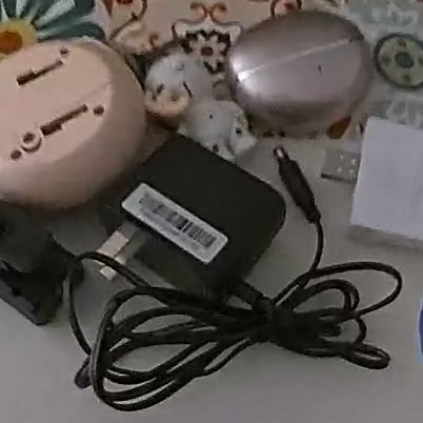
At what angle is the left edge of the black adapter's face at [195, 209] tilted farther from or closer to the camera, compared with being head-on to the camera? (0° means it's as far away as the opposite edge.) 2 degrees farther from the camera.
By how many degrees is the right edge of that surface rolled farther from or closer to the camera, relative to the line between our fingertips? 5 degrees closer to the camera.
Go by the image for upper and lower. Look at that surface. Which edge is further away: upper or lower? The upper edge.
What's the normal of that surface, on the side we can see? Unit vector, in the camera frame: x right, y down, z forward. (0.00, -0.52, -0.86)
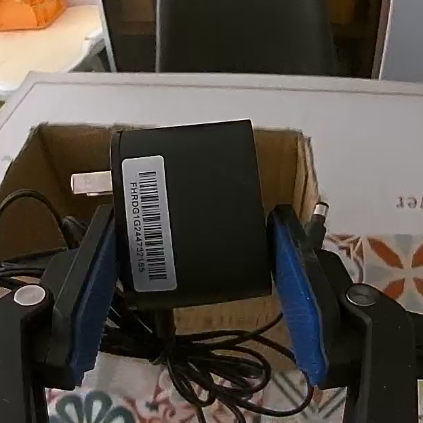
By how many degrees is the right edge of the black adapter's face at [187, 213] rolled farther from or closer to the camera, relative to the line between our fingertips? 6 degrees closer to the camera.
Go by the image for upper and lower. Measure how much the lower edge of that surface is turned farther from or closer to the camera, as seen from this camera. 11 degrees closer to the camera.
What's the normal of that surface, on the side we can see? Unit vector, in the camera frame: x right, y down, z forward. (-0.06, -0.20, -0.98)
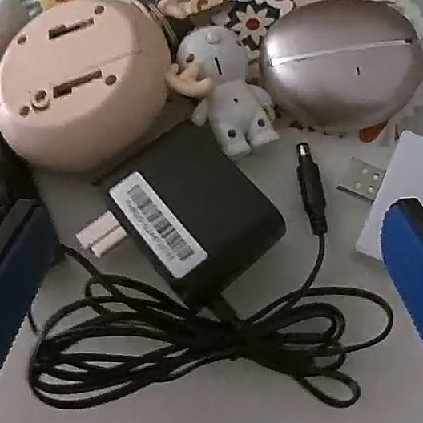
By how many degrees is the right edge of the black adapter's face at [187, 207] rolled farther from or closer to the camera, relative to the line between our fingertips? 4 degrees closer to the camera.
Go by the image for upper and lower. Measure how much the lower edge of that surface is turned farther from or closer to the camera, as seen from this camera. 20 degrees closer to the camera.
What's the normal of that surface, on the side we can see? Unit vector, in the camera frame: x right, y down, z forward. (-0.08, -0.33, -0.94)
